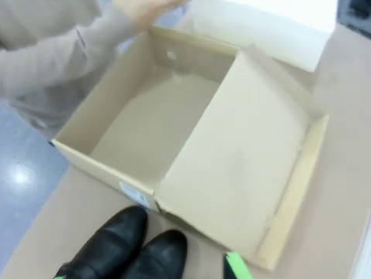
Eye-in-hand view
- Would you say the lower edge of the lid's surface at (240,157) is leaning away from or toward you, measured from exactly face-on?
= toward me
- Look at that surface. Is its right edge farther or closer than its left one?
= farther
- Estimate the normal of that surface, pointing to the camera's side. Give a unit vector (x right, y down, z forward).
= x=0.44, y=-0.21, z=-0.87
